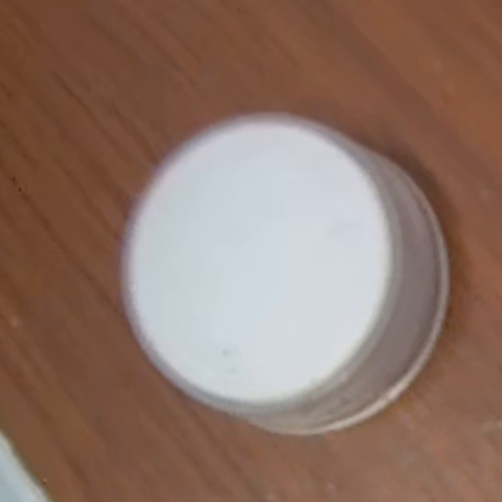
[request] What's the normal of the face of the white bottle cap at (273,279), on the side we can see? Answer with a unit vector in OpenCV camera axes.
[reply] x=-0.49, y=-0.24, z=-0.84
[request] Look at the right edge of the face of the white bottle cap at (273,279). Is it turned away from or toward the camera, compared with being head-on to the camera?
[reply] Toward
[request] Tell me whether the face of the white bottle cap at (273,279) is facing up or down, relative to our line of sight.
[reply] Up
